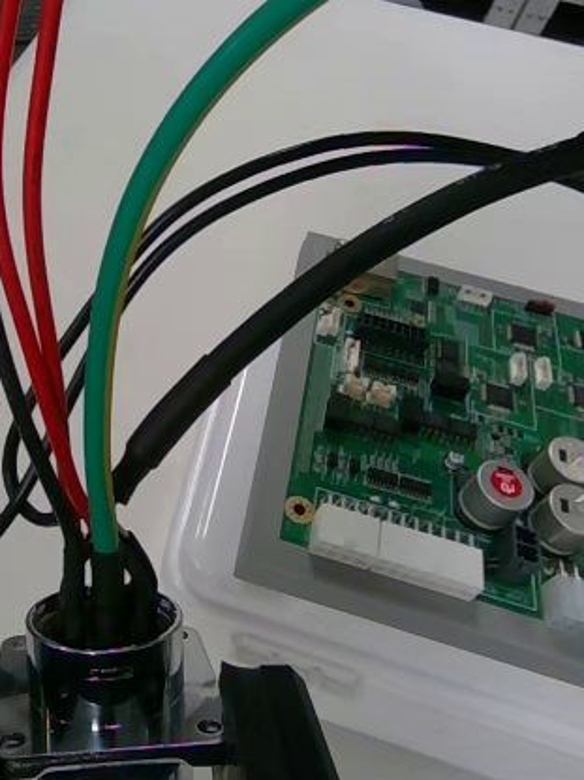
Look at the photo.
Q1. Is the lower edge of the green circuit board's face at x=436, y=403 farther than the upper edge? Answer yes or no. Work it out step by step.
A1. Normal (right, down, forward): [0.28, -0.58, -0.77]
Result: No

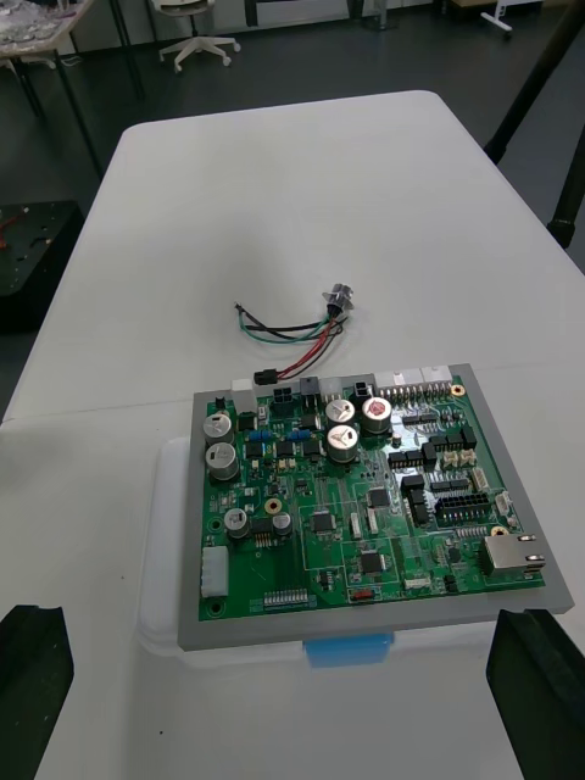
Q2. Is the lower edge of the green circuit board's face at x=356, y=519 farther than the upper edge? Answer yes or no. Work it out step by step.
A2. Normal (right, down, forward): [-0.08, -0.63, -0.77]
Result: No

